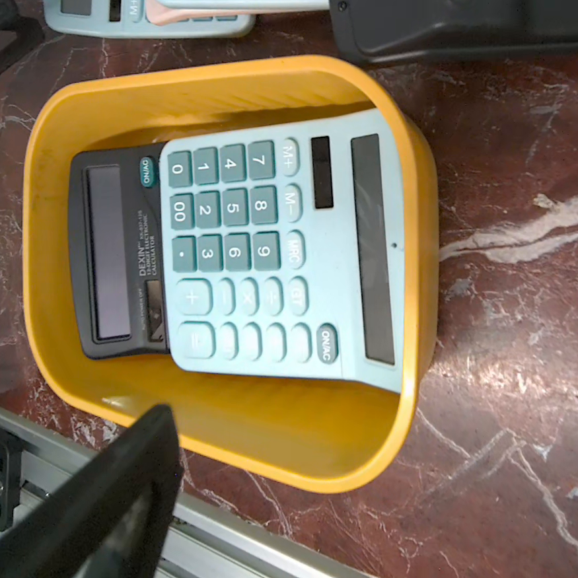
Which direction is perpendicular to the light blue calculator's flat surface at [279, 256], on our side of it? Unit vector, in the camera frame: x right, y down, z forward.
(-0.48, 0.19, -0.85)
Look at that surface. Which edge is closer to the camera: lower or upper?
upper
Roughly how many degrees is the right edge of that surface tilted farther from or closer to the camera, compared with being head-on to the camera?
closer by 31°
